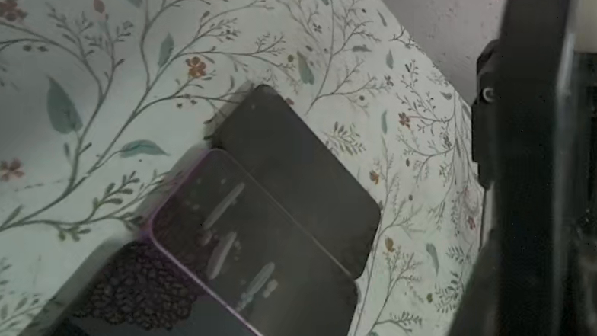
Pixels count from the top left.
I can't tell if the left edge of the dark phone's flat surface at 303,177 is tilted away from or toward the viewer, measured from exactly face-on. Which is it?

toward

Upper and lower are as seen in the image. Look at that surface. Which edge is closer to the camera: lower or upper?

lower

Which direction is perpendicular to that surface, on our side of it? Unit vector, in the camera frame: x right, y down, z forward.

x=0.66, y=-0.41, z=-0.63

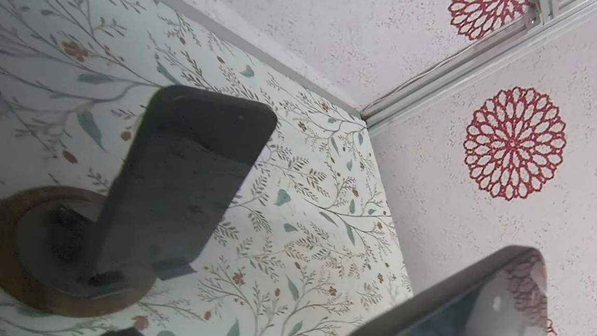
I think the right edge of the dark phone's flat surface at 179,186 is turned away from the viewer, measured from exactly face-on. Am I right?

yep

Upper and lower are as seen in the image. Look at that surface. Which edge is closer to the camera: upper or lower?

upper

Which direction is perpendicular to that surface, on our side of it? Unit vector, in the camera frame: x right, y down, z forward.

x=0.55, y=0.69, z=-0.46

